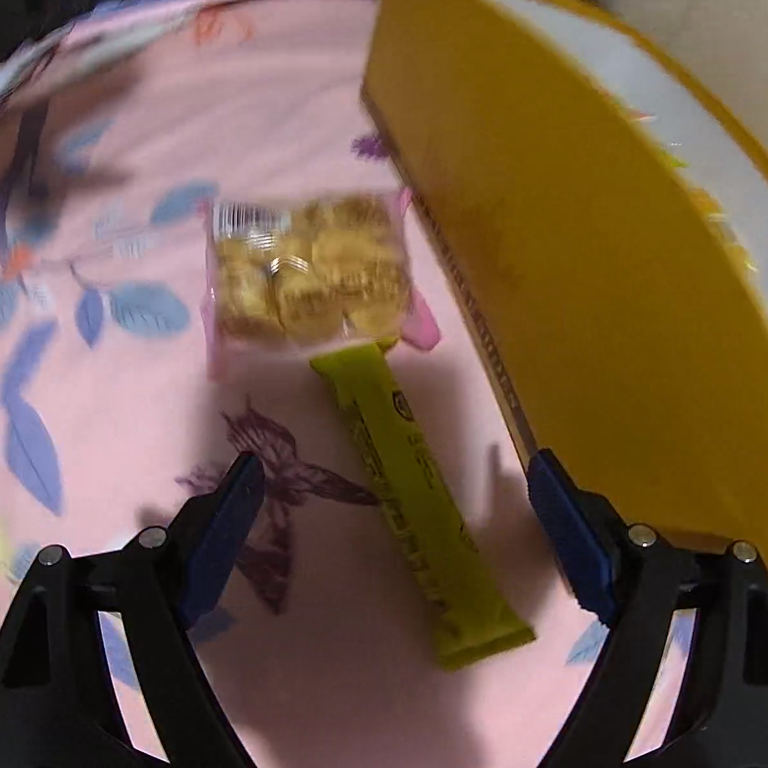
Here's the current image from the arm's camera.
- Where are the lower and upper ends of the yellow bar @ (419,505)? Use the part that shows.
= (495,660) and (348,344)
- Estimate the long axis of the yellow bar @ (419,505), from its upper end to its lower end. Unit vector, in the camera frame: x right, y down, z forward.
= [0.40, 0.90, -0.19]
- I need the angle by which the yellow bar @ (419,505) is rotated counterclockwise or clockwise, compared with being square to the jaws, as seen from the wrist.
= 28° CCW
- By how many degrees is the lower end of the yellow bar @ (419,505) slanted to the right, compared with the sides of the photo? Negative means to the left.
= 25
